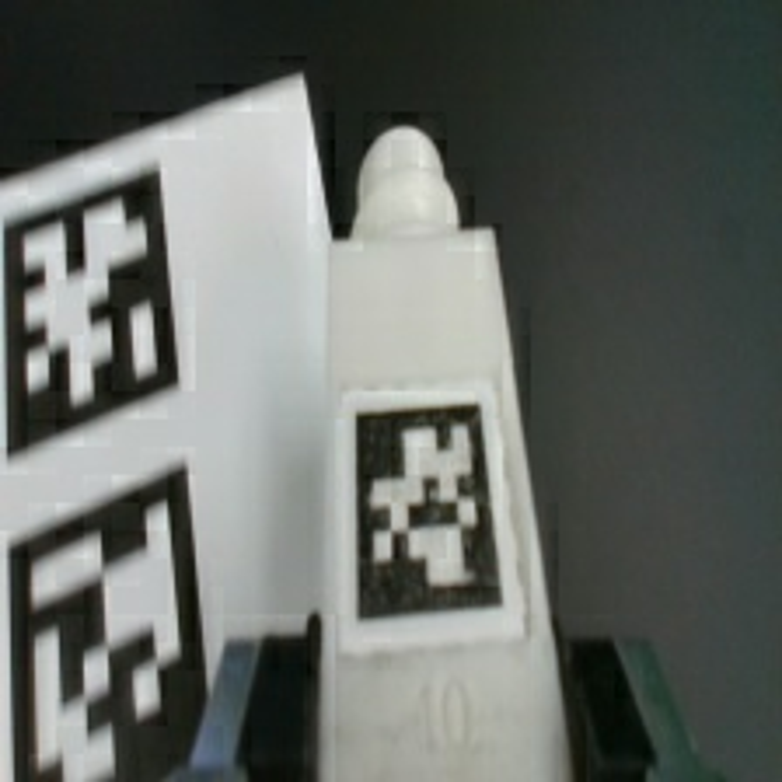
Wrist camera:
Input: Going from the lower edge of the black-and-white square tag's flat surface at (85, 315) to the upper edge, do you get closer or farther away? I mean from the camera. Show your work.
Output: Normal (right, down, forward): x=0.03, y=-0.42, z=-0.91
Result: farther away
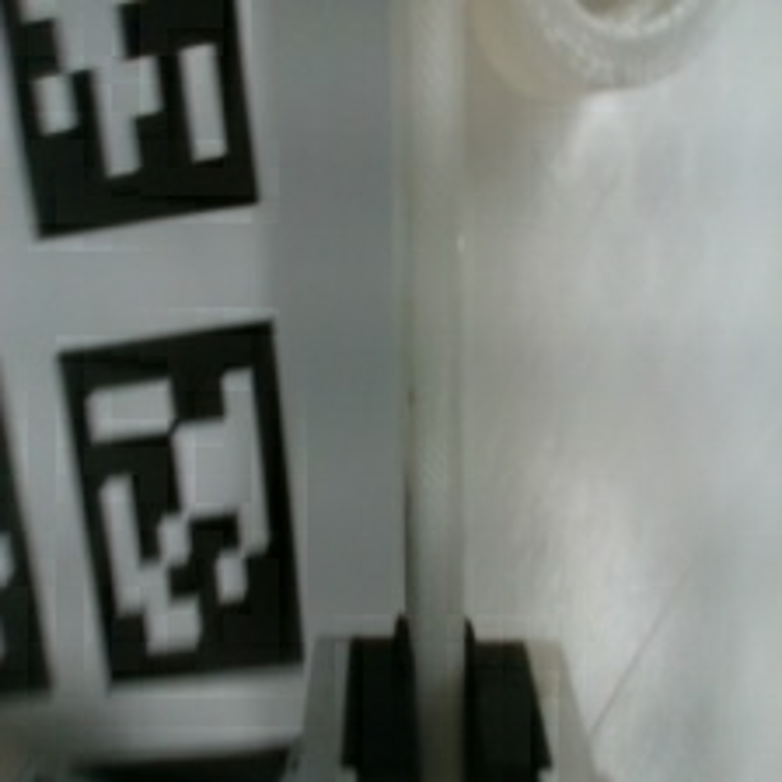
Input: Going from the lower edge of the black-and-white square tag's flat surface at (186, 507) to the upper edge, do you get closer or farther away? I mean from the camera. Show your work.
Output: Normal (right, down, forward): x=-0.04, y=0.27, z=-0.96
Result: closer
